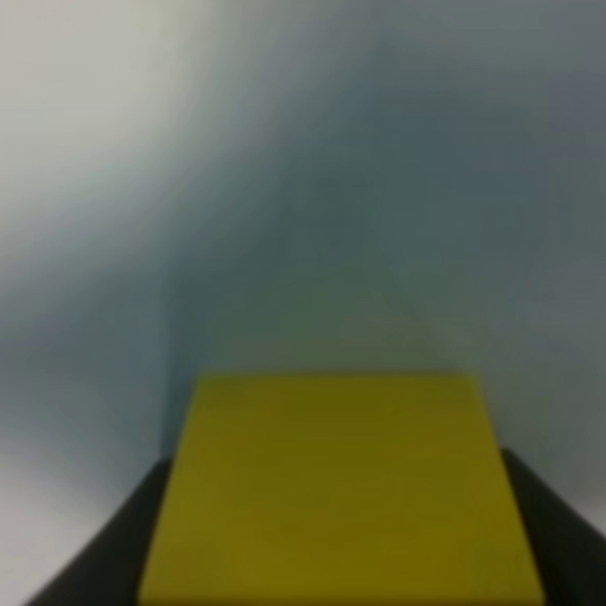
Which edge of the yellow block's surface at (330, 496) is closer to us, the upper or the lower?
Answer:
Lower.
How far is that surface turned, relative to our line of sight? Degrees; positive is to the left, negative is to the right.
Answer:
-2
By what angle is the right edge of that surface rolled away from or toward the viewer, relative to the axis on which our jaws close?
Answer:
1° toward.
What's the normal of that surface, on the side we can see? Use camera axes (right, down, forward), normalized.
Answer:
[0.00, -0.84, -0.55]
